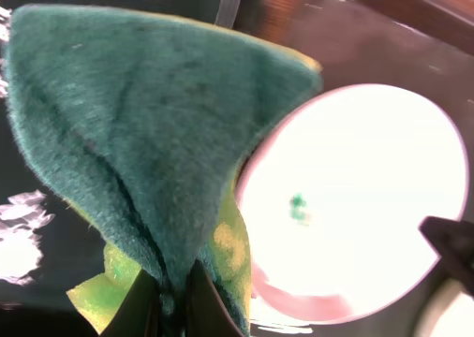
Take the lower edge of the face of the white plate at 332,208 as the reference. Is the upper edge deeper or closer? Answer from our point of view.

closer

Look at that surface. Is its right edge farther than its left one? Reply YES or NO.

YES

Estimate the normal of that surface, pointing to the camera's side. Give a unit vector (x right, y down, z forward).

(0.32, 0.26, -0.91)

